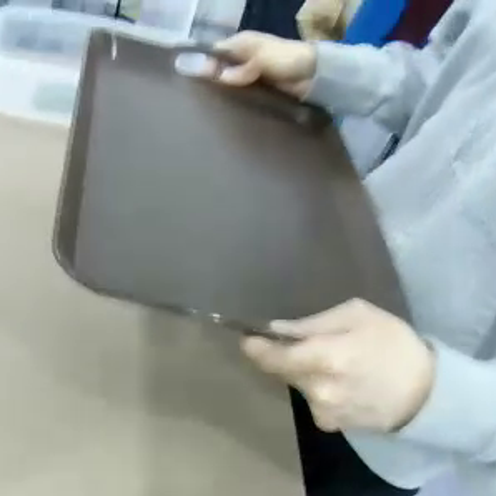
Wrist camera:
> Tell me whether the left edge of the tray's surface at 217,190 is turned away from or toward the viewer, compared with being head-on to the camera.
toward
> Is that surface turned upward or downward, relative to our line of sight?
up
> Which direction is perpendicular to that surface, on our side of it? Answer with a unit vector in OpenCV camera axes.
(0.42, -0.68, -0.60)
